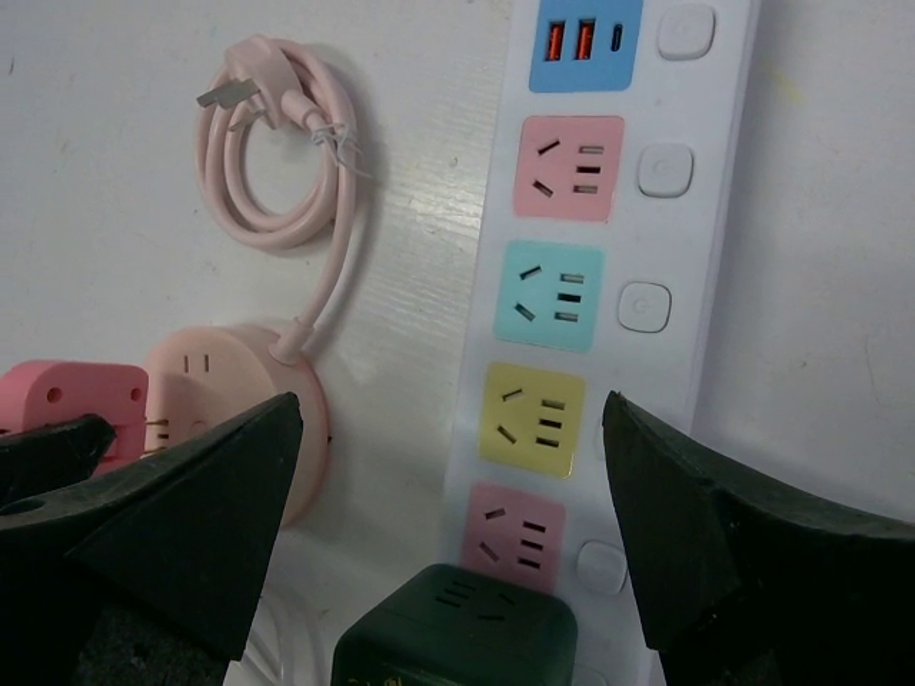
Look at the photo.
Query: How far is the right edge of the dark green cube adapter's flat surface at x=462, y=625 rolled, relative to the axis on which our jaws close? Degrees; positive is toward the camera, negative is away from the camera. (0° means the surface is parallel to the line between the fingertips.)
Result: -7
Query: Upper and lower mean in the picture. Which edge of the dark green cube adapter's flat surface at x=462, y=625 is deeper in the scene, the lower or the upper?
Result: the upper edge
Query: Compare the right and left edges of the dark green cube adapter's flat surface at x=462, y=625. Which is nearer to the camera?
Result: the left edge
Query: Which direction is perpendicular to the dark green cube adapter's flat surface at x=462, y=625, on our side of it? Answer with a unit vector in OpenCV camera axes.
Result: (0.11, -0.99, -0.06)
